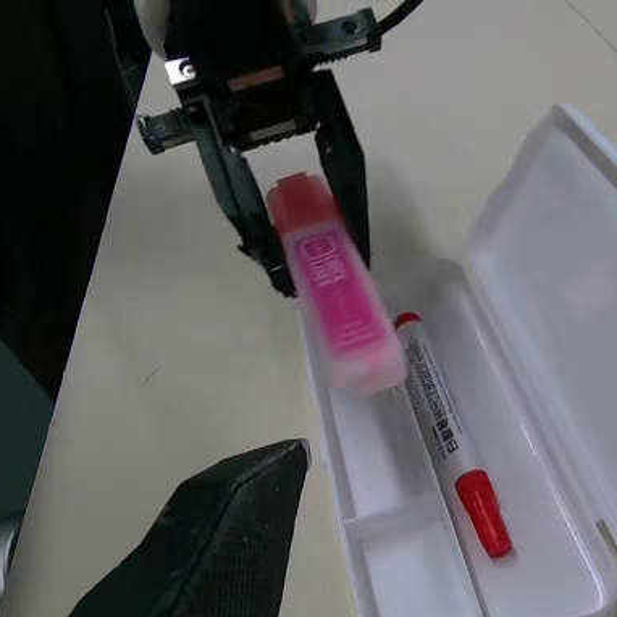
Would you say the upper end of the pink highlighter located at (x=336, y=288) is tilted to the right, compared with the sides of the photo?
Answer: no
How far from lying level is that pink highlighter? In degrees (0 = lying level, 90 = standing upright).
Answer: 10°
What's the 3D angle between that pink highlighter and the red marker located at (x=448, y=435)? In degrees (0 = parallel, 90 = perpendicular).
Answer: 10°
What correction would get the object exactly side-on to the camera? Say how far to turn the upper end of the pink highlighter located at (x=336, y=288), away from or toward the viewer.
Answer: turn it toward the viewer by 42°
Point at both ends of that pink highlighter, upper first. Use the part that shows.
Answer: (x=284, y=179) and (x=384, y=390)
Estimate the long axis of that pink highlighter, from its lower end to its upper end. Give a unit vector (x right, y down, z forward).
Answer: x=-0.29, y=-0.71, z=0.64
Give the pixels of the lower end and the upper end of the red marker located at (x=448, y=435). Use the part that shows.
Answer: (x=499, y=557) and (x=398, y=316)
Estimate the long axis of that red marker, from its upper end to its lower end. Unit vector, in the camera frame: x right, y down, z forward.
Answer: x=0.18, y=0.64, z=-0.75
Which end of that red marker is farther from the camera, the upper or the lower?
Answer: the upper end
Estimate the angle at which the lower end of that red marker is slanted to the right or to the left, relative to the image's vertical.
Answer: to the right by 23°
